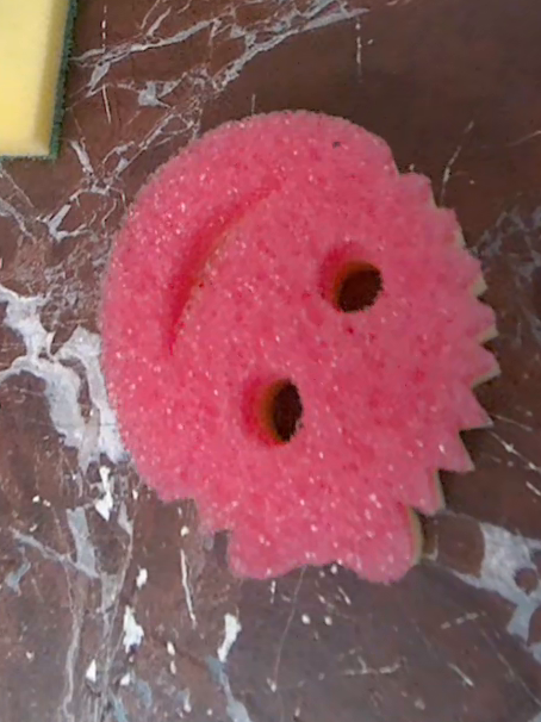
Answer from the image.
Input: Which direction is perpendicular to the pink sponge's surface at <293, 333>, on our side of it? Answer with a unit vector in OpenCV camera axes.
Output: [-0.27, -0.07, -0.96]
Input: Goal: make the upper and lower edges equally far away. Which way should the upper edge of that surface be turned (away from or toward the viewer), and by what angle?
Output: turn it toward the viewer by 6 deg
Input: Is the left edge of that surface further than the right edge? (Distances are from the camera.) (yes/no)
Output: yes
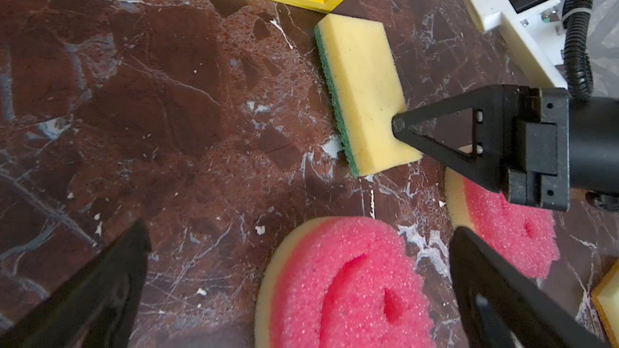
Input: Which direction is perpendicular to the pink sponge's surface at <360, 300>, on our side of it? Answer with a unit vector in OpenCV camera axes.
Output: [0.53, -0.10, -0.84]
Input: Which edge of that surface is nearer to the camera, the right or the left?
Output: the left edge
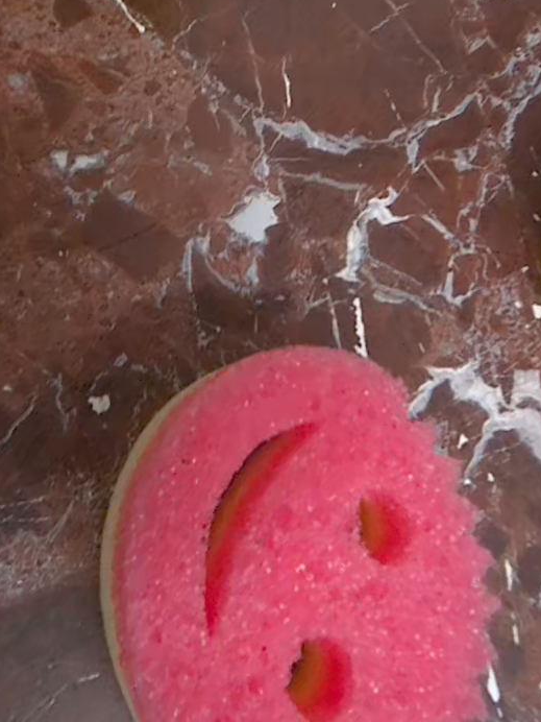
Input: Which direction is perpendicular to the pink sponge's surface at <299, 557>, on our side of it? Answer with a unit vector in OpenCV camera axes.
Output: [0.39, -0.13, -0.91]
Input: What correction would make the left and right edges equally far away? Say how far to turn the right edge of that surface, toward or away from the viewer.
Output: turn it toward the viewer by 25 deg
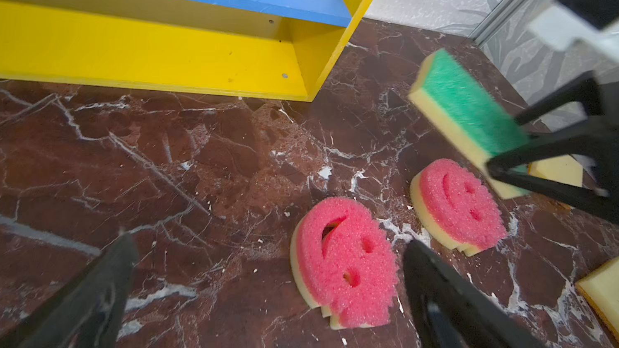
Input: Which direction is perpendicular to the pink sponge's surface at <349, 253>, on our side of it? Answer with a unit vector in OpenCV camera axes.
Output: [0.39, -0.45, -0.80]
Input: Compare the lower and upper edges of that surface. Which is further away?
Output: the upper edge
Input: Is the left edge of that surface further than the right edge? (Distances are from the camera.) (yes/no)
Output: no
